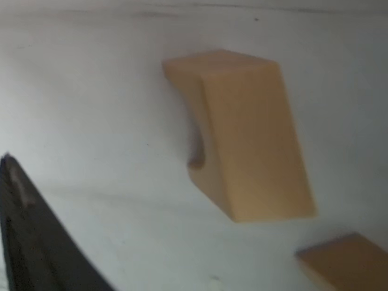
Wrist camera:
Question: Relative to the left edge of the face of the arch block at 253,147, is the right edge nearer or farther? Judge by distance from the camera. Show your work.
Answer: Normal (right, down, forward): x=0.42, y=0.34, z=-0.84
Result: farther

